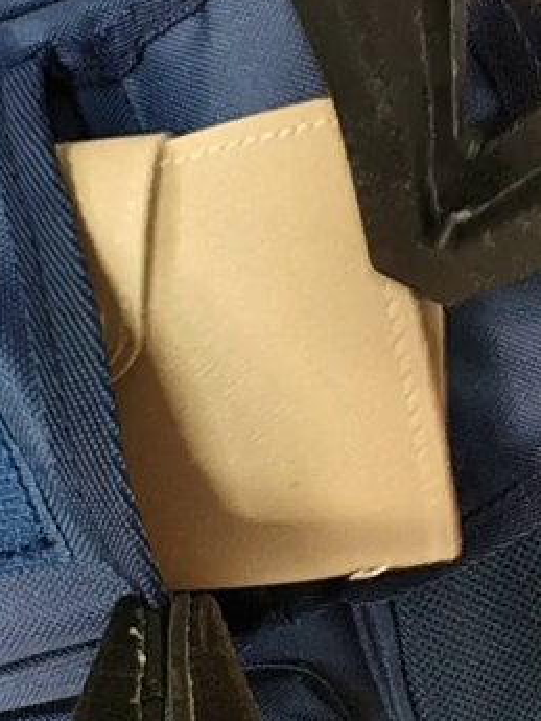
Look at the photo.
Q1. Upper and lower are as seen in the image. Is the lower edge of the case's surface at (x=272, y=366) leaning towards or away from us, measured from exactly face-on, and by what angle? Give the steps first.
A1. Normal (right, down, forward): (-0.02, 0.13, -0.99)
Result: 8° away from us.

